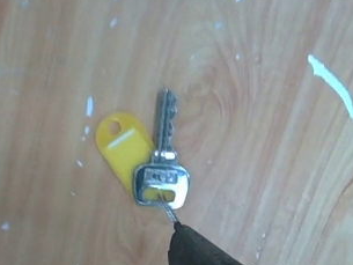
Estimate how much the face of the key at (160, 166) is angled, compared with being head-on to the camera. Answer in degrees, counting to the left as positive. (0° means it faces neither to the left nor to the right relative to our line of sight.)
-6
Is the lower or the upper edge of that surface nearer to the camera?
The upper edge
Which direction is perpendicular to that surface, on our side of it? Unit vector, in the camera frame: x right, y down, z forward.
[0.13, 0.10, -0.99]
